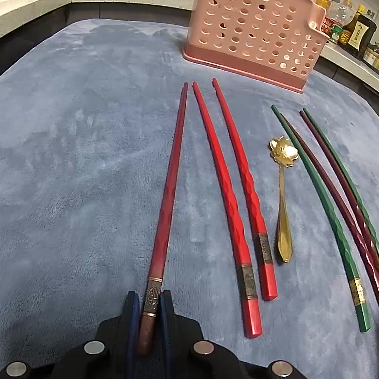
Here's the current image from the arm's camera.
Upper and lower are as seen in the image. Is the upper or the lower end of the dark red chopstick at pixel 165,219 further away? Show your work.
Ends: upper 185,83; lower 141,355
Axis, lower to upper (right, down, forward): (0.07, -0.75, 0.66)
Result: the upper end
